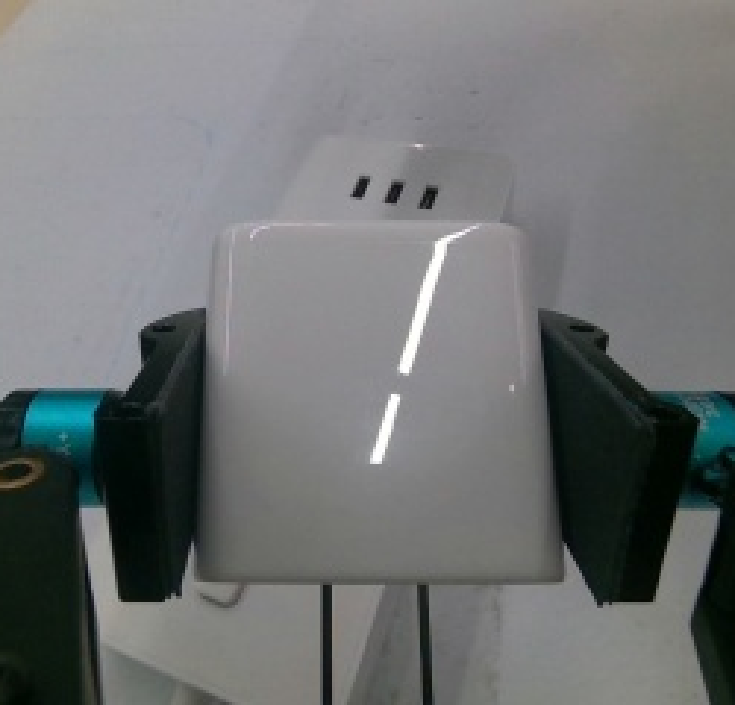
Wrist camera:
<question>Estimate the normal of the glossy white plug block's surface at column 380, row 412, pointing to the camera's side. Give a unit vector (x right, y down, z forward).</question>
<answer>x=0.05, y=-0.20, z=-0.98</answer>
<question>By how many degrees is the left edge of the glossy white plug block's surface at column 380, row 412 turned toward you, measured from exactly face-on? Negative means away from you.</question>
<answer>4</answer>
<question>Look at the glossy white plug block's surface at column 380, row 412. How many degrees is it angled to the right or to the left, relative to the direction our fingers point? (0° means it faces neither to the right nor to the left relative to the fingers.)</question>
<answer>left by 3 deg</answer>
